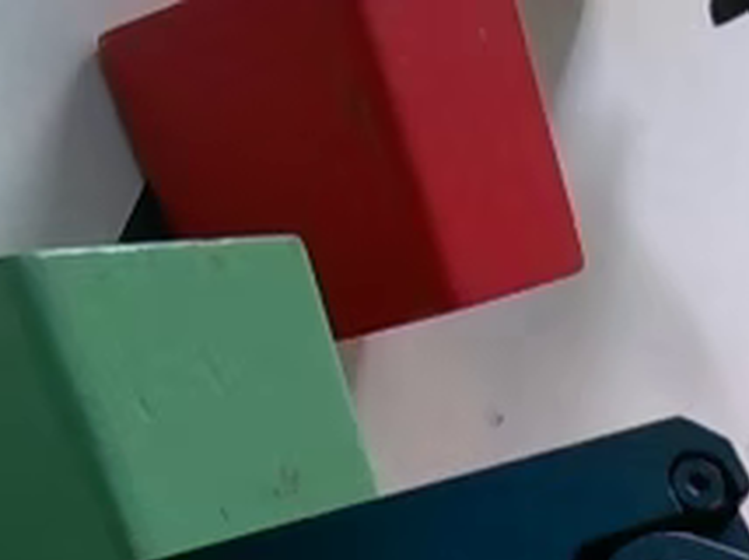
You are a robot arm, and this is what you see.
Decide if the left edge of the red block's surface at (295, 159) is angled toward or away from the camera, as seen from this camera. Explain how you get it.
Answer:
Normal (right, down, forward): (-0.56, 0.16, -0.81)
Result: away from the camera
